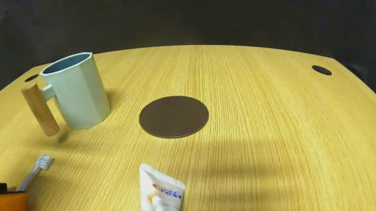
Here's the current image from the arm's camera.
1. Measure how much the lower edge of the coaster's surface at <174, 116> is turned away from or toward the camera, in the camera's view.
Toward by 49°.
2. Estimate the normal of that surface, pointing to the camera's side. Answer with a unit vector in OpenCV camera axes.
[-0.06, -0.79, -0.60]
